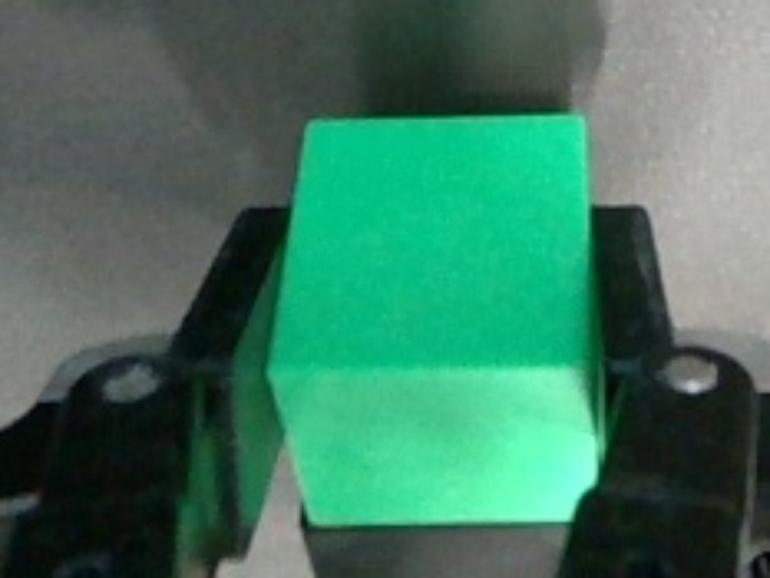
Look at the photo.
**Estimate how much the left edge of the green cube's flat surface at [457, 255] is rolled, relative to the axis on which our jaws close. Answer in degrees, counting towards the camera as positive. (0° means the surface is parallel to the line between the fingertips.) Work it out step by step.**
Normal (right, down, forward): x=-0.05, y=-0.59, z=-0.81
Line between the fingertips: x=0.99, y=0.00, z=-0.11
Result: 2

